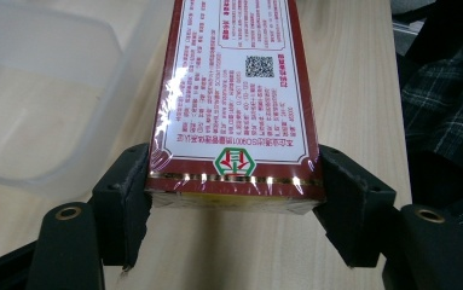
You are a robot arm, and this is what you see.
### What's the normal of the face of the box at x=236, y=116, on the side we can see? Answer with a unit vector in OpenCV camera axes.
x=0.09, y=-0.40, z=-0.91

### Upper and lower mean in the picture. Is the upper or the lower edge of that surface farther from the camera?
The upper edge.

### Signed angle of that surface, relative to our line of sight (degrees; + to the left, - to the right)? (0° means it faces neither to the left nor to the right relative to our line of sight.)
-7

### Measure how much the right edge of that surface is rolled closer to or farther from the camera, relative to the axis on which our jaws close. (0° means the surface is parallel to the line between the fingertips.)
0°.

